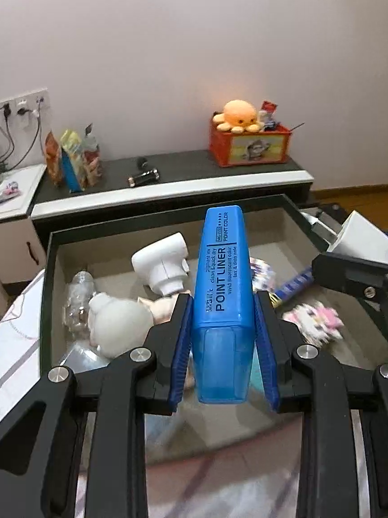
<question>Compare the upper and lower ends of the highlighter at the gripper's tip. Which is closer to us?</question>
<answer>lower</answer>
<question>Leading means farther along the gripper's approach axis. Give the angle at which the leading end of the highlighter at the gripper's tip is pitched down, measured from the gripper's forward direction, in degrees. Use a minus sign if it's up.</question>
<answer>-30</answer>
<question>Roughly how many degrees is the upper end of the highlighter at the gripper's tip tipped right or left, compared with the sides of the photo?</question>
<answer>0°</answer>
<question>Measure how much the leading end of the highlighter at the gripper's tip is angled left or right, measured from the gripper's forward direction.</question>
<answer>right by 1°</answer>
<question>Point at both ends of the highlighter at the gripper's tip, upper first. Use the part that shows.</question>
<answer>(224, 205) and (224, 404)</answer>
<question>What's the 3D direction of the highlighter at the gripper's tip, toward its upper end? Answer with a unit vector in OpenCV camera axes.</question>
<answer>x=0.07, y=-0.78, z=0.62</answer>
